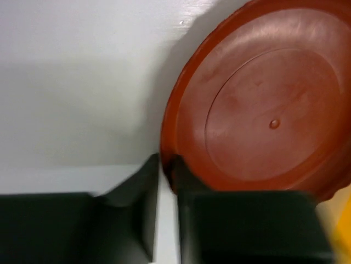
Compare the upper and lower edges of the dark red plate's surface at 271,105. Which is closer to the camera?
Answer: The upper edge.
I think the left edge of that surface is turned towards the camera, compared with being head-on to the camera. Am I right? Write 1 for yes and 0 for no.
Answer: 1
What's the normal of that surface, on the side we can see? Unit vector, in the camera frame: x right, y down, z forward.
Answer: (0.19, 0.45, -0.87)
